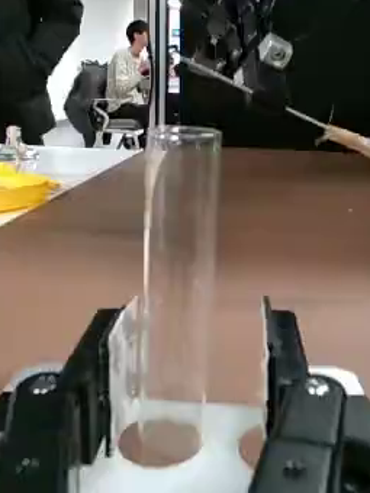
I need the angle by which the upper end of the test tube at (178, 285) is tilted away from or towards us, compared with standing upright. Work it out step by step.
Ends: upper (188, 127); lower (168, 464)
Axis, lower to upper (right, down, forward): [0.06, -0.96, -0.28]
Up: [0.00, -0.95, -0.32]
Result: Away by 2°

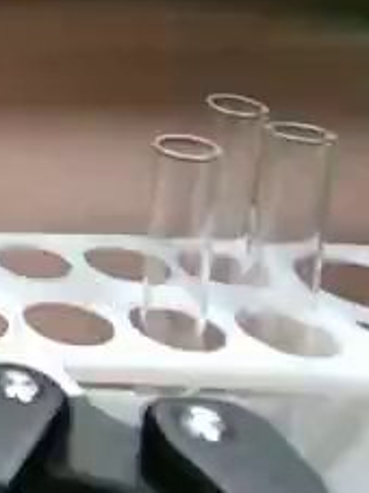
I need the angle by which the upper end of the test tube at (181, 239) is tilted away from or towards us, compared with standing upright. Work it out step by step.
Ends: upper (189, 136); lower (173, 347)
Axis, lower to upper (right, down, forward): [0.09, -0.67, -0.73]
Up: [0.14, -0.89, -0.43]
Result: Towards by 21°

